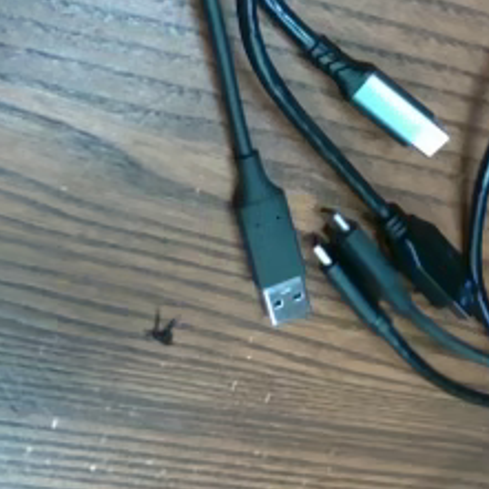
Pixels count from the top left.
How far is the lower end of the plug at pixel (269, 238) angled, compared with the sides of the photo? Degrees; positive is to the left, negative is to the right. -15
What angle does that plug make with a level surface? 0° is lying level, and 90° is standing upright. 2 degrees
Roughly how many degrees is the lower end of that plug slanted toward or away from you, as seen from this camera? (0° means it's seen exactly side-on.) Away by 22 degrees
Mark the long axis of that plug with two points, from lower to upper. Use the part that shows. (291, 322) and (247, 153)
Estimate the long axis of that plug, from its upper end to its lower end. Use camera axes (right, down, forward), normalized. [0.25, 0.89, 0.37]
